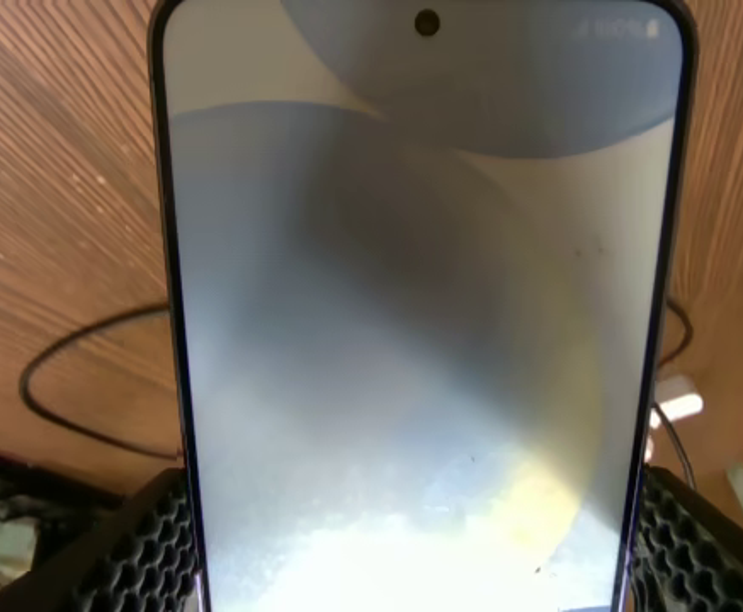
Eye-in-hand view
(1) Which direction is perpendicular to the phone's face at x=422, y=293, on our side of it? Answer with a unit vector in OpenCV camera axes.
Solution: [-0.05, 0.41, -0.91]
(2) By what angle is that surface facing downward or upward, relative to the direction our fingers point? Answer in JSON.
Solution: {"direction": "up", "degrees": 2}
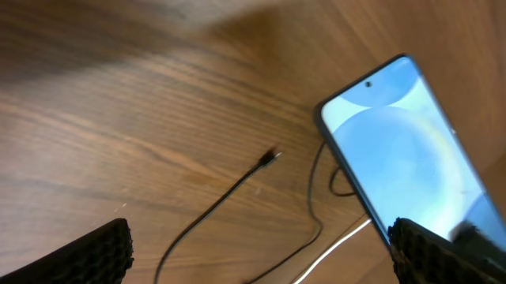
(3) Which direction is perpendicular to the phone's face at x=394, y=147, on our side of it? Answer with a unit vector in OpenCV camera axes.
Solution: [0.16, -0.01, -0.99]
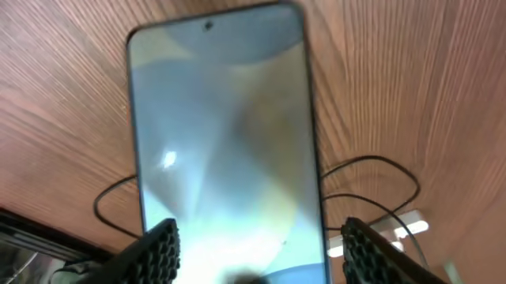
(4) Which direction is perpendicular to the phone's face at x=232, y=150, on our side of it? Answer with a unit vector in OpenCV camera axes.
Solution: [-0.19, 0.05, -0.98]
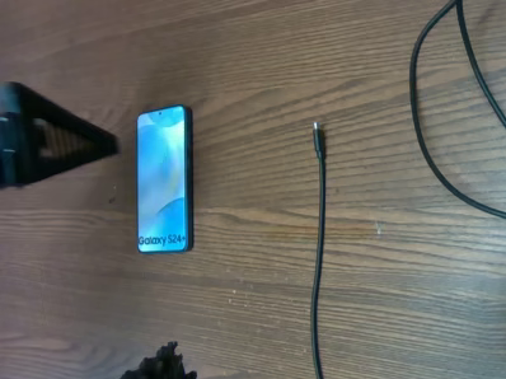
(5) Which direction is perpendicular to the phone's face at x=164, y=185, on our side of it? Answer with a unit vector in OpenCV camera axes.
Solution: [-0.65, -0.10, -0.76]
